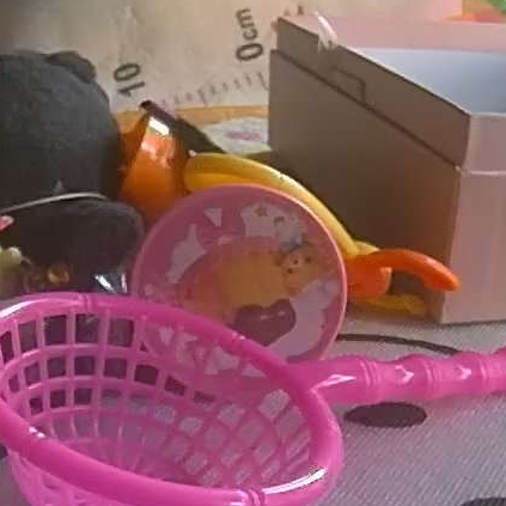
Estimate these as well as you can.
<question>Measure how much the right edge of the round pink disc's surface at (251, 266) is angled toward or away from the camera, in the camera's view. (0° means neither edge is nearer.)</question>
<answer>away by 7°</answer>
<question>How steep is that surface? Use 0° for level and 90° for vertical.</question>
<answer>73°</answer>
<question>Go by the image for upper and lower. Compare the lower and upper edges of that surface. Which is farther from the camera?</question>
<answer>lower</answer>
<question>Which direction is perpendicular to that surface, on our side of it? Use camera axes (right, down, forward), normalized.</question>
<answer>(0.12, 0.12, -0.98)</answer>
